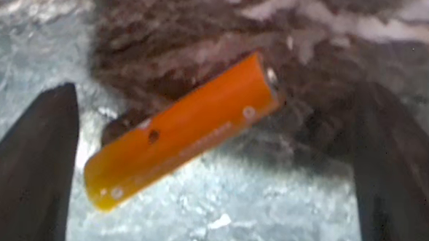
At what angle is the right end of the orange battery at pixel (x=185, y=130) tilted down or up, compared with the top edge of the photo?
Up by 32 degrees
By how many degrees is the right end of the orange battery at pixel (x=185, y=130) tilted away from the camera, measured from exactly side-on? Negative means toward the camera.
-24
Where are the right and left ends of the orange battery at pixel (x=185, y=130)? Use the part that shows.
(x=273, y=74) and (x=87, y=191)
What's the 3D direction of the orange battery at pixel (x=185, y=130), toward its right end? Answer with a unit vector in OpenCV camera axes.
x=0.83, y=-0.43, z=-0.35
